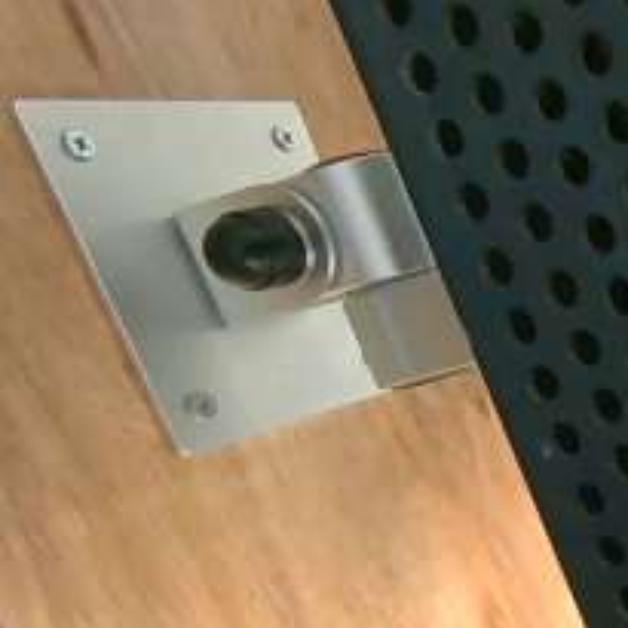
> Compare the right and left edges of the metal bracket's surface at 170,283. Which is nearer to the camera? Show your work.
Normal (right, down, forward): (0.69, -0.27, -0.68)
Result: left
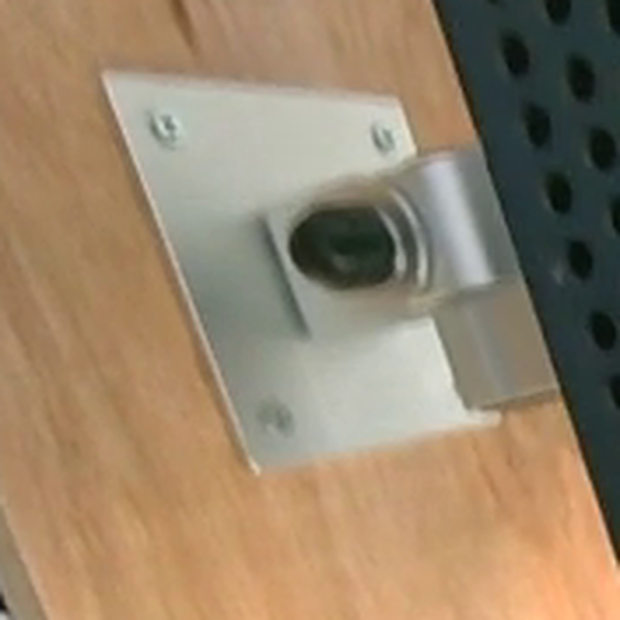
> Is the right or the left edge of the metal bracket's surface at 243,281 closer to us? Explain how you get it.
Normal (right, down, forward): (0.64, -0.26, -0.72)
Result: left
